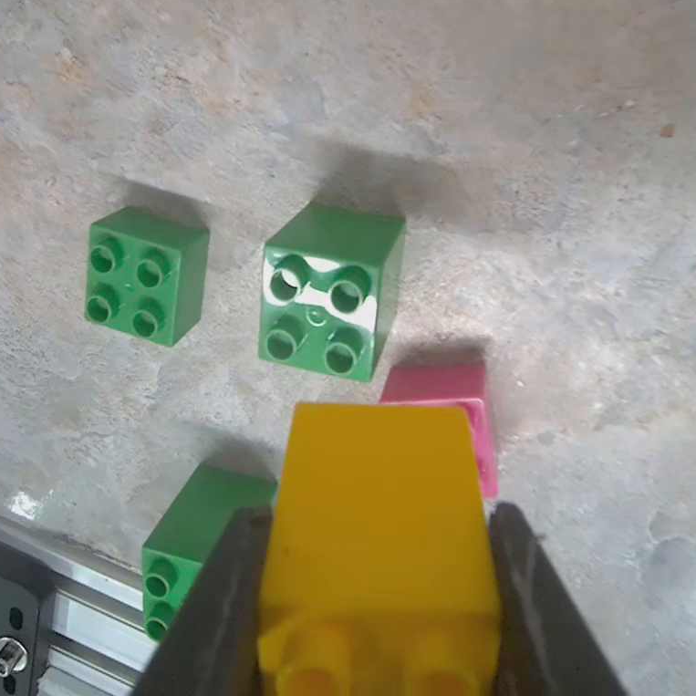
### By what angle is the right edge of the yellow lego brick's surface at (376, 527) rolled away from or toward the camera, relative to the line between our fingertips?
1° away from the camera

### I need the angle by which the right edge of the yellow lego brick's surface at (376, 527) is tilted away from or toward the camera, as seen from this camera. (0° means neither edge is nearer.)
2° away from the camera

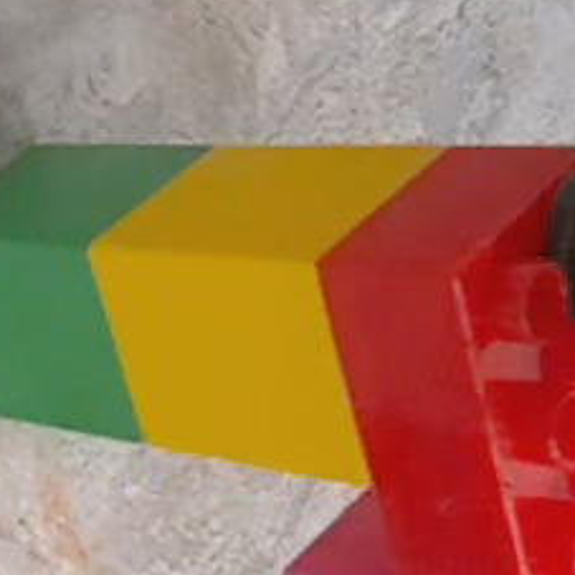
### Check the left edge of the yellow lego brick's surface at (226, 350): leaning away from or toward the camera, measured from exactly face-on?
away from the camera

